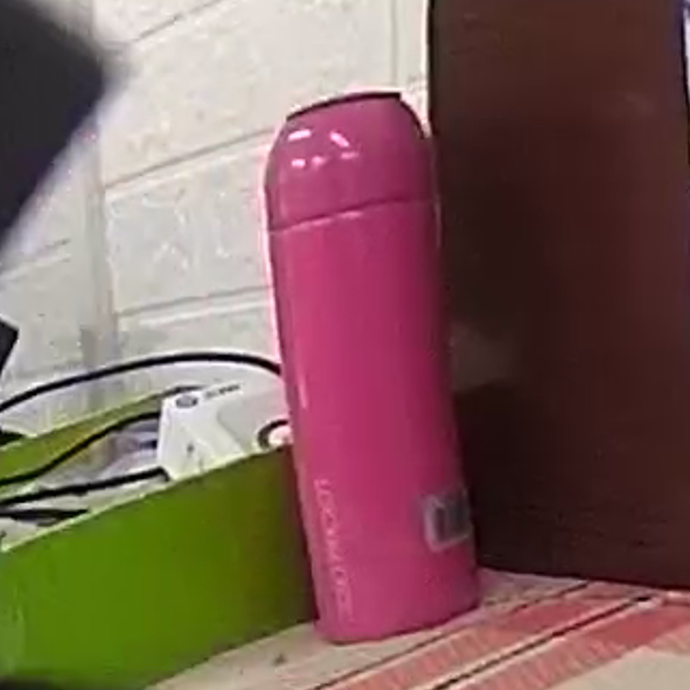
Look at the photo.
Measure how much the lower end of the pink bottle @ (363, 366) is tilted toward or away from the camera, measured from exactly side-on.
away by 2°
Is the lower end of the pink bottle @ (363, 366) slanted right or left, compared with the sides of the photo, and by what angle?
right by 8°
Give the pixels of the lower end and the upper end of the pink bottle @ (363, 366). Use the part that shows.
(412, 632) and (333, 99)
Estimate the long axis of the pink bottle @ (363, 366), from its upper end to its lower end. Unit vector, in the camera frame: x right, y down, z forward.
(0.20, 0.98, 0.02)
